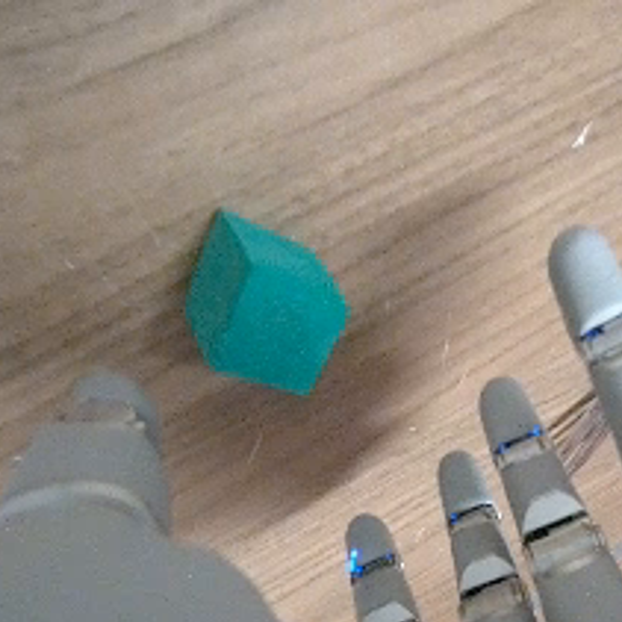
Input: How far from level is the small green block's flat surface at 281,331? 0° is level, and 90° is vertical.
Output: 4 degrees.
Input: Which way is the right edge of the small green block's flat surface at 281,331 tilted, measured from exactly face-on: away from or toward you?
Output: Away.
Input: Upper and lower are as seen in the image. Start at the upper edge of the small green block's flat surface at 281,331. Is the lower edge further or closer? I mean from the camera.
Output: Further.
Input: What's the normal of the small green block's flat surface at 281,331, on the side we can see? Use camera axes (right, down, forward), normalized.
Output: x=0.33, y=0.43, z=-0.84
